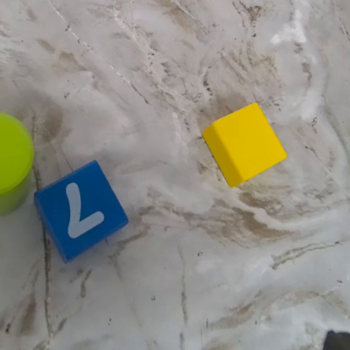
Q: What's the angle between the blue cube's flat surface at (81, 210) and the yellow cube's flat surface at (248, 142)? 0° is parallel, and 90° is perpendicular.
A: 2°.
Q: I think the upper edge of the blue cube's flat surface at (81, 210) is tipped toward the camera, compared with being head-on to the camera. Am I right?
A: No.
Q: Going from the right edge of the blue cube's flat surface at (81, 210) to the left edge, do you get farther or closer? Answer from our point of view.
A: Closer.
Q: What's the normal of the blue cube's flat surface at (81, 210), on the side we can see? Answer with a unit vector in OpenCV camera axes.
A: [0.36, -0.26, -0.90]
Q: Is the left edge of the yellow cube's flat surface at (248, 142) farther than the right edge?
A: No.
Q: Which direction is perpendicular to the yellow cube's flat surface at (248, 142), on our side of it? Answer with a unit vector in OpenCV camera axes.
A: [0.32, -0.26, -0.91]
